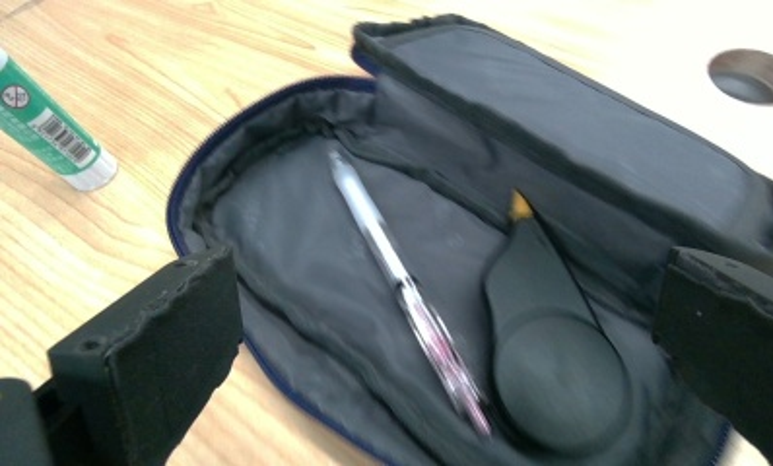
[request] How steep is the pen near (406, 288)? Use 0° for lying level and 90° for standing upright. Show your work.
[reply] Ends: upper (331, 152); lower (486, 435)
Axis, lower to upper (right, down, forward): x=-0.42, y=-0.76, z=0.50
Up: x=-0.10, y=-0.49, z=-0.87
Result: 1 deg
